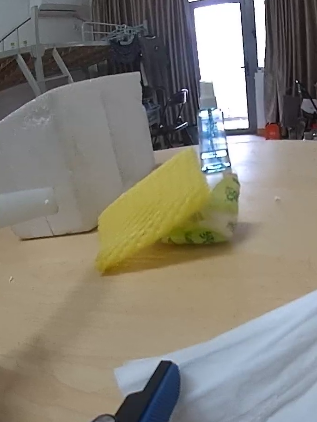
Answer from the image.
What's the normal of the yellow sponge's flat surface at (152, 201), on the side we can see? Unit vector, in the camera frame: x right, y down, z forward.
x=-0.65, y=-0.46, z=-0.60

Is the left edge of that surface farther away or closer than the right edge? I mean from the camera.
Farther away

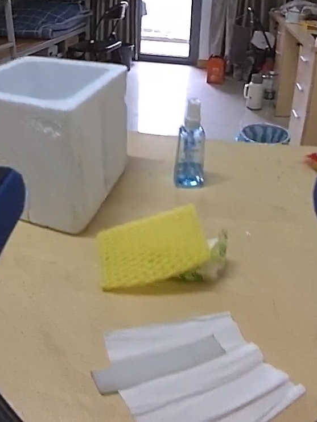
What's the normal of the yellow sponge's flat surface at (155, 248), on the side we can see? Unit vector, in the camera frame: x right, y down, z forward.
x=-0.36, y=-0.39, z=-0.85

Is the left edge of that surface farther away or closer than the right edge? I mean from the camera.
Farther away

